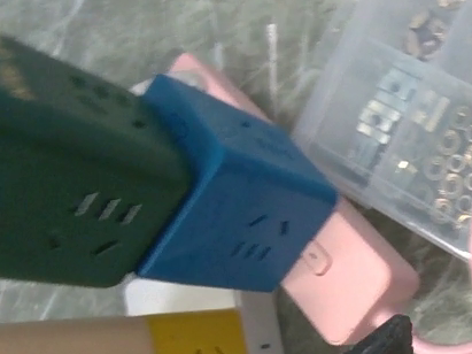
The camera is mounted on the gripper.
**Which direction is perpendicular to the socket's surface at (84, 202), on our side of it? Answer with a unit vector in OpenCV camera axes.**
[0.46, 0.47, -0.75]

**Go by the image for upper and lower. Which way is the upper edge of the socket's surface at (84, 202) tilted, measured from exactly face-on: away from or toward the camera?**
toward the camera

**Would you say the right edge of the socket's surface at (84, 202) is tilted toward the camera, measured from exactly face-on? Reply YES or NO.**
NO

